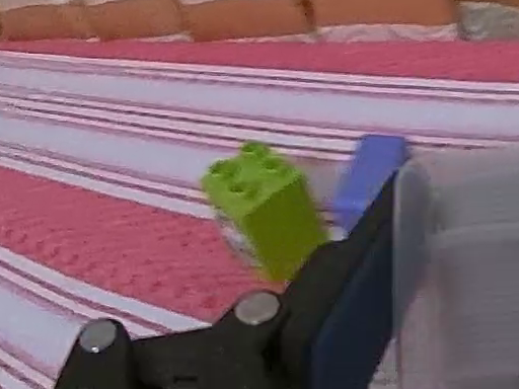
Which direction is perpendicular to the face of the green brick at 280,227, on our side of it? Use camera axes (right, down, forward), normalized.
[0.45, 0.42, -0.79]
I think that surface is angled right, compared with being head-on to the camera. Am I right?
Yes
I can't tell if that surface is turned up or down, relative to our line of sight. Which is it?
Down
